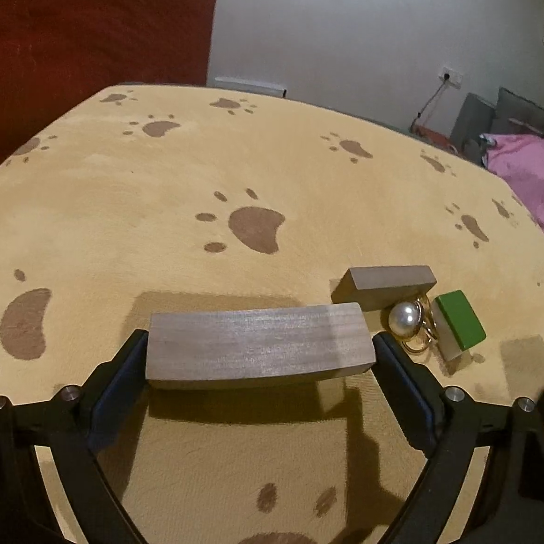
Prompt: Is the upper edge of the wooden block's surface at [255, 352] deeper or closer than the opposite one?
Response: deeper

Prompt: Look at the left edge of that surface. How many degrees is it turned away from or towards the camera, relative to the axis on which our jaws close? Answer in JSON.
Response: {"direction": "towards", "degrees": 2}

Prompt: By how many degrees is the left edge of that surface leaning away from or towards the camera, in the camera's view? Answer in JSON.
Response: {"direction": "towards", "degrees": 2}

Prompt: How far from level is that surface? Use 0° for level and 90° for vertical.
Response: 7 degrees

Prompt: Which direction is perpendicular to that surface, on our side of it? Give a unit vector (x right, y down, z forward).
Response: [0.07, -0.62, -0.78]

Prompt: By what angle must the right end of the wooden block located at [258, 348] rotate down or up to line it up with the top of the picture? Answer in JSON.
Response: {"turn": "down", "degrees": 5}

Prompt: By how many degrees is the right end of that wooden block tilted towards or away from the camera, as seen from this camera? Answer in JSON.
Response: {"direction": "away", "degrees": 6}

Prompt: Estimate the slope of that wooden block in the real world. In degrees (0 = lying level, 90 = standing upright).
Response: 7 degrees

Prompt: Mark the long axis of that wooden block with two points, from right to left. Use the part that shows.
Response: [372, 332] and [145, 354]

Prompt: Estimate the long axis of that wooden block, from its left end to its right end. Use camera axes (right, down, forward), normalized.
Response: [0.99, -0.07, 0.15]

